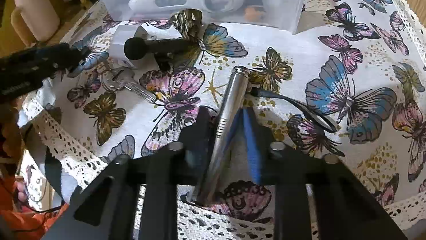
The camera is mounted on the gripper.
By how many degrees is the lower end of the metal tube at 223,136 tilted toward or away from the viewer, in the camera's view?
Toward by 17 degrees.

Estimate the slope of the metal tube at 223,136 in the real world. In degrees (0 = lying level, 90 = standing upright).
1 degree.

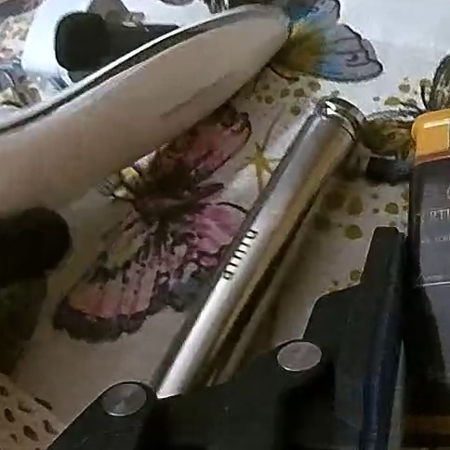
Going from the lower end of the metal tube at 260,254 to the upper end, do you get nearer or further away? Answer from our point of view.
Further away.

